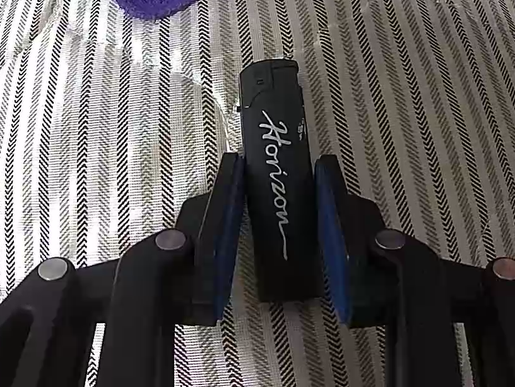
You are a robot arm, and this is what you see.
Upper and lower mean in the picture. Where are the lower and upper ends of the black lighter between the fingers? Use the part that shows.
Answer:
(290, 303) and (267, 59)
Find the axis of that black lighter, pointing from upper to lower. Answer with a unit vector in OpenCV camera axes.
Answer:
(0.08, 0.99, -0.11)
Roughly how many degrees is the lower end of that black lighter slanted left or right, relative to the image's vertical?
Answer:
Right by 5°.
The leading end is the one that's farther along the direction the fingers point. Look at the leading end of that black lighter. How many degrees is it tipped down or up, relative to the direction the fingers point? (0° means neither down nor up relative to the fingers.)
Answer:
Up by 50°.
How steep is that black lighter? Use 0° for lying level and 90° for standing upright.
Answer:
3°.
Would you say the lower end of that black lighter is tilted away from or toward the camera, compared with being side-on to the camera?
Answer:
Toward the camera.
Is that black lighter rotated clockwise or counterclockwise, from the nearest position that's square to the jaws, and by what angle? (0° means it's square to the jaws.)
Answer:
Counterclockwise by 7°.
